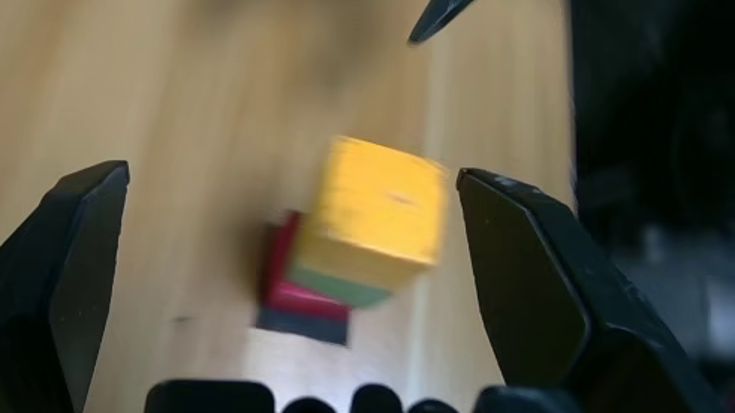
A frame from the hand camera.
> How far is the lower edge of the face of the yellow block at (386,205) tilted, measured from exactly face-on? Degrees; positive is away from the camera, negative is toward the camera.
-15
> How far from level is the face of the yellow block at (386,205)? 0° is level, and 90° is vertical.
7°
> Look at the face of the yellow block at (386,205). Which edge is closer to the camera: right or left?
the left edge
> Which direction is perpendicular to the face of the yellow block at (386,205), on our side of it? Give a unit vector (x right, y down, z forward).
(0.24, -0.24, -0.94)
